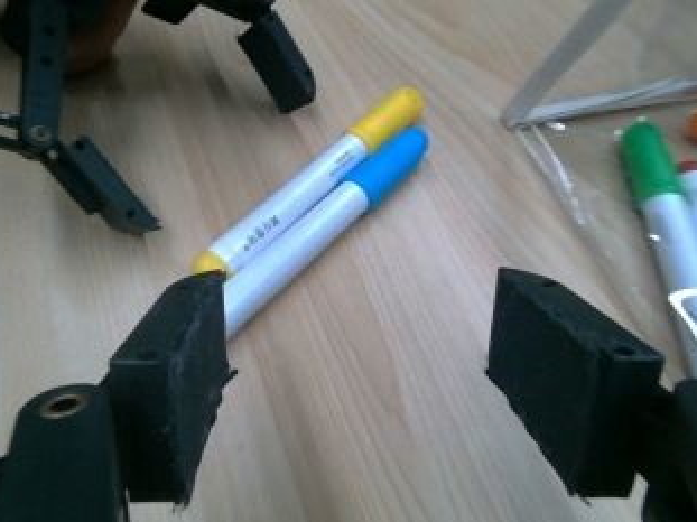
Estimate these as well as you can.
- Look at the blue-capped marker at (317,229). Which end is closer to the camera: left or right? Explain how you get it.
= Ends: left (212,320); right (426,135)
Axis, right to left (right, down, forward): (-0.64, 0.60, -0.47)
Result: The left end
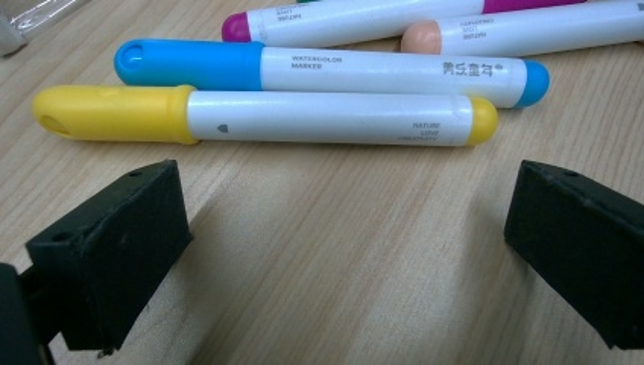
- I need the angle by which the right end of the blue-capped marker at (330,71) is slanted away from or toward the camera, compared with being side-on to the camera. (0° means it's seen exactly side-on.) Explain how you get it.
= Ends: right (549,82); left (115,63)
Axis, left to right (right, down, forward): (1.00, 0.04, 0.01)
Result: Away from the camera by 2 degrees
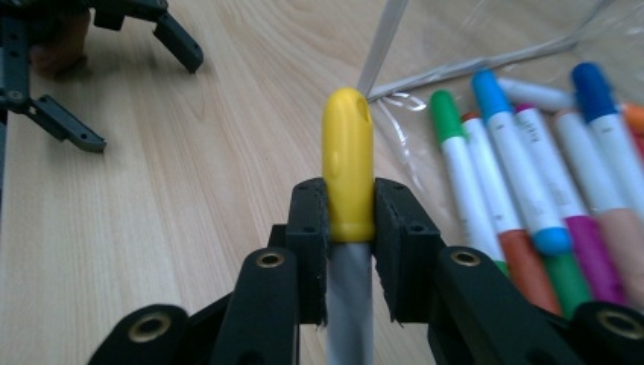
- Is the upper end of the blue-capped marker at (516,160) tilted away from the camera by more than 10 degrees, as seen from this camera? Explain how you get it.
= Ends: upper (477,73); lower (558,254)
Axis, lower to upper (right, down, forward): (-0.02, -0.82, 0.57)
Result: Yes
